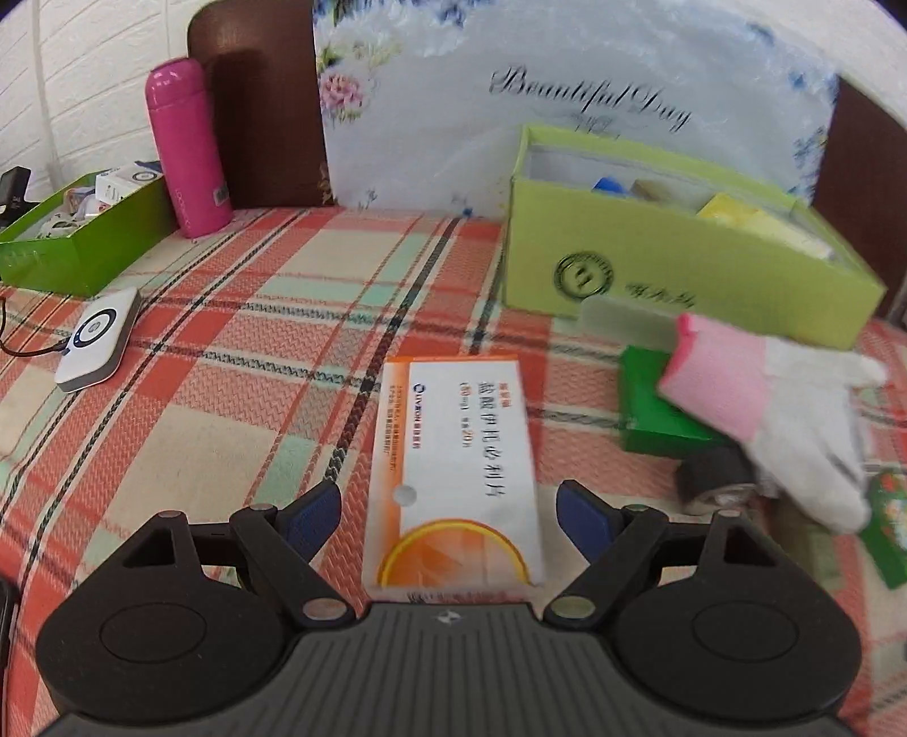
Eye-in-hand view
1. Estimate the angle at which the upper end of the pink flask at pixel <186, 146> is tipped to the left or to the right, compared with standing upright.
2° left.
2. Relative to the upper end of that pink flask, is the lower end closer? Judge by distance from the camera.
No.
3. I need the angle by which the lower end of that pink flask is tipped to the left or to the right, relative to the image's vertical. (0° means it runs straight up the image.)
14° right.
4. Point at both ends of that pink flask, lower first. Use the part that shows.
<211, 232> and <169, 61>
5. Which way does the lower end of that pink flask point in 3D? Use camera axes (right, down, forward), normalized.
[-0.01, 0.69, 0.72]
